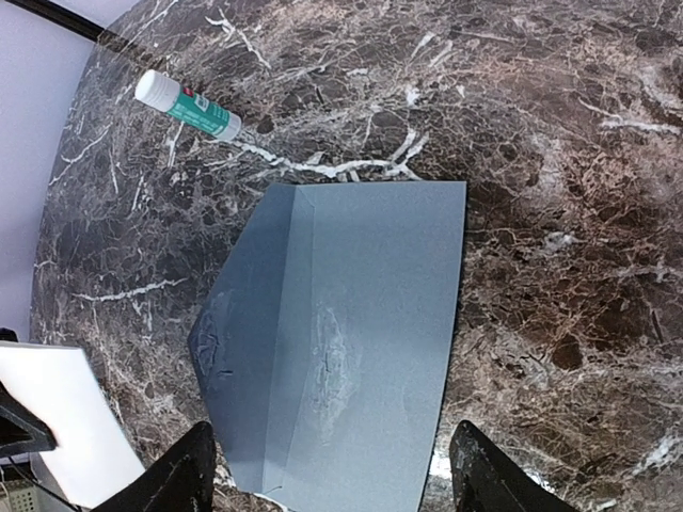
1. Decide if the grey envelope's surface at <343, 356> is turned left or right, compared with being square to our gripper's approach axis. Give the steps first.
Normal (right, down, forward): x=-0.48, y=-0.12, z=-0.87
Fingers: x=-0.02, y=-0.43, z=0.90
Result: Left
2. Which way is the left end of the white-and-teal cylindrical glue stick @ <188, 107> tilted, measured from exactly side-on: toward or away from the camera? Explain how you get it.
Ends: left <139, 81>; right <238, 133>
Axis, right to left (right, down, forward): x=-0.47, y=-0.14, z=-0.87
Result: Toward
